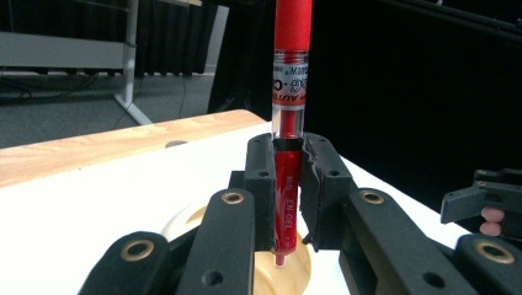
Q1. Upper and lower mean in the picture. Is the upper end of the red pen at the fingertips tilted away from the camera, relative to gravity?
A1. yes

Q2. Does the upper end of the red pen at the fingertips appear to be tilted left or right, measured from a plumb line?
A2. left

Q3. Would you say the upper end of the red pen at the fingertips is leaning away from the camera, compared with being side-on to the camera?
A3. no

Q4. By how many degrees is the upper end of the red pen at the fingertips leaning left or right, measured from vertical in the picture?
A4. 2 degrees right

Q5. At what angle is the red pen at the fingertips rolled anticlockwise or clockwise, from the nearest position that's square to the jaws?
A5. 0 degrees

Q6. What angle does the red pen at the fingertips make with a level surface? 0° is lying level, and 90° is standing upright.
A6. 68 degrees

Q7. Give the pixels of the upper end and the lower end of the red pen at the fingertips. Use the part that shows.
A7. (291, 0) and (284, 266)

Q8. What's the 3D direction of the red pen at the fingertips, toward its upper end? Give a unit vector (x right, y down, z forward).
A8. x=0.00, y=-0.97, z=-0.25

